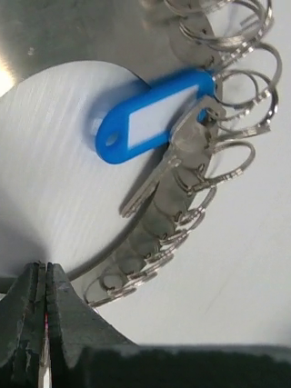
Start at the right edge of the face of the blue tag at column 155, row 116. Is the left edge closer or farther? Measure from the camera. closer
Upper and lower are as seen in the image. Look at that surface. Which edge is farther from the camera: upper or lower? lower
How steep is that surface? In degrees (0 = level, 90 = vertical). 4 degrees
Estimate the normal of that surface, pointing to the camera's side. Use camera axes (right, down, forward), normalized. x=0.67, y=0.48, z=-0.57
